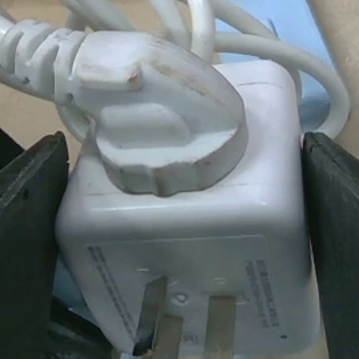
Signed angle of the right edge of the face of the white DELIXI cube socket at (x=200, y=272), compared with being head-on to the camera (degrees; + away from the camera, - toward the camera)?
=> -6
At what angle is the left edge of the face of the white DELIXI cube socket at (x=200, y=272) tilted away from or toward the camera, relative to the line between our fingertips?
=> 4° away from the camera
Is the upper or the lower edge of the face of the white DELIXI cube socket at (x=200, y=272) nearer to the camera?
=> the upper edge
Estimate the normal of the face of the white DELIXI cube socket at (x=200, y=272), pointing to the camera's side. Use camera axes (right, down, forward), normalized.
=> (-0.09, 0.70, -0.71)
